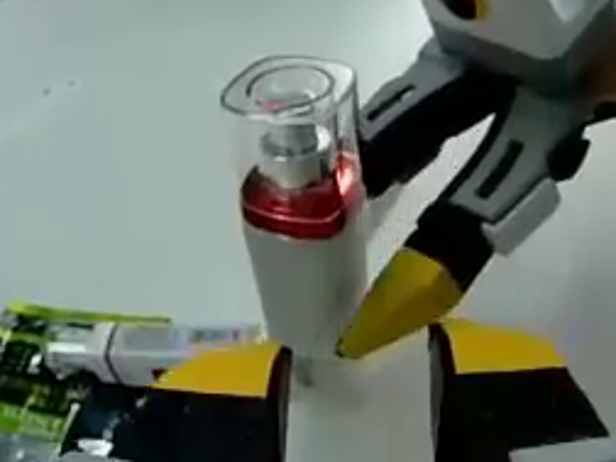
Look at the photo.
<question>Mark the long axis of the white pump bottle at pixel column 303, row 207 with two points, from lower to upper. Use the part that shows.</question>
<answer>column 322, row 358 and column 285, row 55</answer>
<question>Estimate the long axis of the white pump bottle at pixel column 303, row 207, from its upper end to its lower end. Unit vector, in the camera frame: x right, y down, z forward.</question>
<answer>(0.10, 0.82, 0.56)</answer>
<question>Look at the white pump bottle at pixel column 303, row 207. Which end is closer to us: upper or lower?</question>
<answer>upper</answer>
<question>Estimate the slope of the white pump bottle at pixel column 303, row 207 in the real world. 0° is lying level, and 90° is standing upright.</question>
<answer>81°</answer>
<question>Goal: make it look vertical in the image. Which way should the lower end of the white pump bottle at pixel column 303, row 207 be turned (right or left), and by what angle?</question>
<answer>turn it left by 7°</answer>
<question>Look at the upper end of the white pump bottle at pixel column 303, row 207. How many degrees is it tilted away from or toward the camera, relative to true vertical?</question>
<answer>away by 9°</answer>
